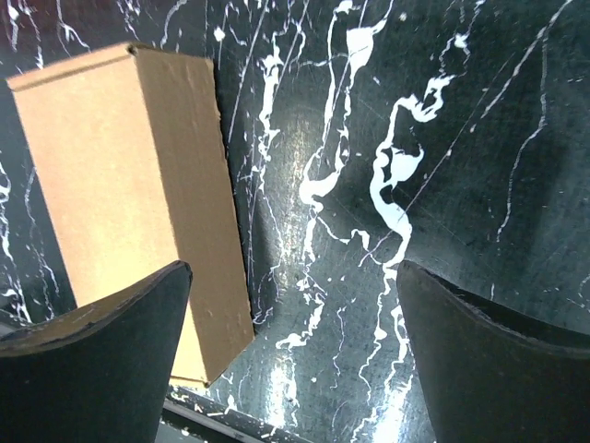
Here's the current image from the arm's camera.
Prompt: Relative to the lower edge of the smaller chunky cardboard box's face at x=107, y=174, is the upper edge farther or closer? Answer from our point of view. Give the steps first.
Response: Normal (right, down, forward): x=-0.37, y=0.26, z=-0.89
Result: closer

